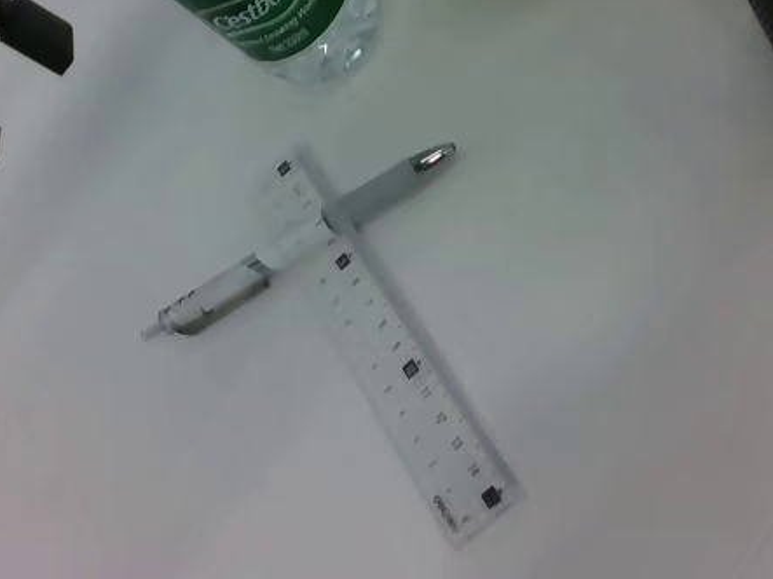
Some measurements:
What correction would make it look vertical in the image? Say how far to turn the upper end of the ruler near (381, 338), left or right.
Turn it 29 degrees right.
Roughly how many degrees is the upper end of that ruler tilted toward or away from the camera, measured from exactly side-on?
33 degrees away.
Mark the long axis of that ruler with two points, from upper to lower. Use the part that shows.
(282, 159) and (487, 529)
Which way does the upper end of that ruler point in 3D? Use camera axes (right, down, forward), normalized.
(-0.42, -0.72, 0.55)
